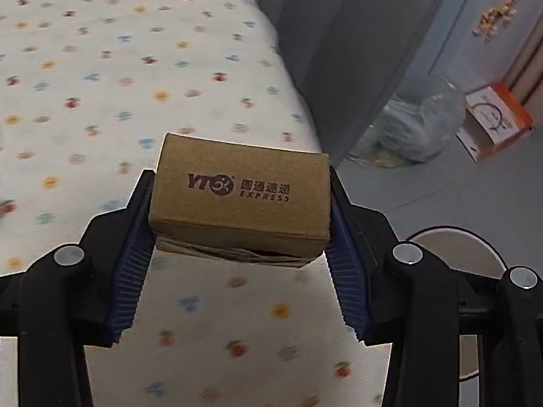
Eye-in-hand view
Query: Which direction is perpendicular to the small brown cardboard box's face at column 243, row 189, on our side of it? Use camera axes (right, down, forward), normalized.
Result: (0.16, -0.33, -0.93)
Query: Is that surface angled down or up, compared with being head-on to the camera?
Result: Up.
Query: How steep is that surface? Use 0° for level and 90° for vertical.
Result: 8 degrees.
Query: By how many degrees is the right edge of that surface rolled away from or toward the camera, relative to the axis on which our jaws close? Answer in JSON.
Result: {"direction": "away", "degrees": 4}
